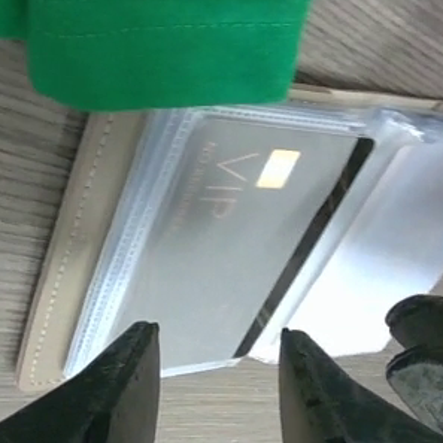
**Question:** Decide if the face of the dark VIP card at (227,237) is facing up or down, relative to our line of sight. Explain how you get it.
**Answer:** Normal (right, down, forward): x=0.37, y=0.64, z=-0.67
Result: Down

